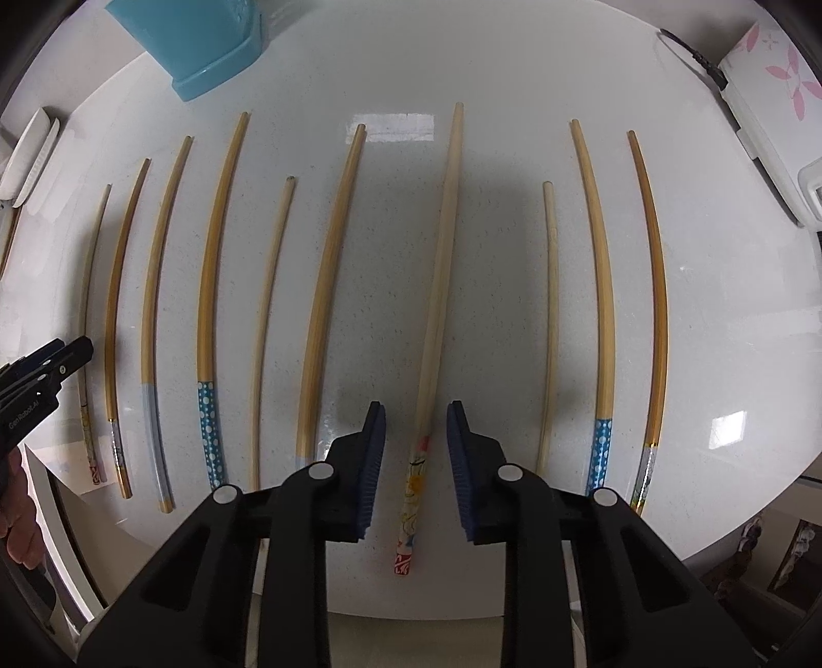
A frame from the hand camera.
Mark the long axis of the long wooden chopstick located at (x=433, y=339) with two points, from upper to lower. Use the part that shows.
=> (x=460, y=102) and (x=400, y=575)
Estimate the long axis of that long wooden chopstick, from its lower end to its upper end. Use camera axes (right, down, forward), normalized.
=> (0.13, -0.99, 0.08)
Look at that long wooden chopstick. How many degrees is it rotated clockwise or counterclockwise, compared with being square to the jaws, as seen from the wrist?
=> 8 degrees clockwise
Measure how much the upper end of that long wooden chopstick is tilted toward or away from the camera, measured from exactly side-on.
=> 7 degrees away
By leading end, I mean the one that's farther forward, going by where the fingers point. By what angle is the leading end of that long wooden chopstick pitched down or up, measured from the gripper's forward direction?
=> 71 degrees up
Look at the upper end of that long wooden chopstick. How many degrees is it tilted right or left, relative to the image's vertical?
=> 7 degrees right
